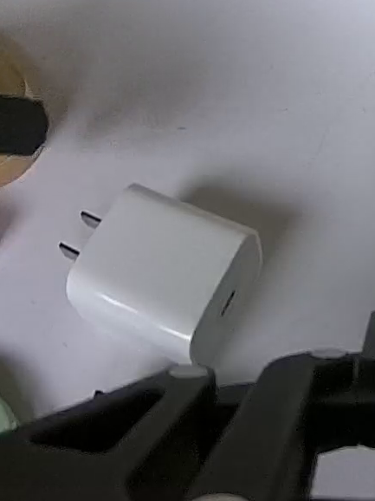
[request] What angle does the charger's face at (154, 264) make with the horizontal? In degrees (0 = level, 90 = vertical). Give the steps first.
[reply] Normal (right, down, forward): x=-0.21, y=-0.48, z=-0.85
Up: x=-0.20, y=-0.52, z=-0.83
Result: 2°
